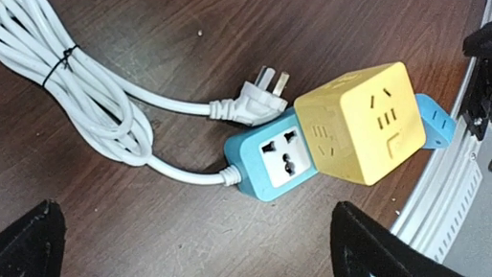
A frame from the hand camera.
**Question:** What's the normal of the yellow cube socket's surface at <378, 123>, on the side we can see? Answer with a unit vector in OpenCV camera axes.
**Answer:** x=0.31, y=0.07, z=-0.95

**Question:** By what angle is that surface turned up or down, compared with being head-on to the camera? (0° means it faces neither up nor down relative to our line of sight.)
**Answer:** 1° down

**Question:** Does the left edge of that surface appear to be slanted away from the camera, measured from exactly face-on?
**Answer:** no

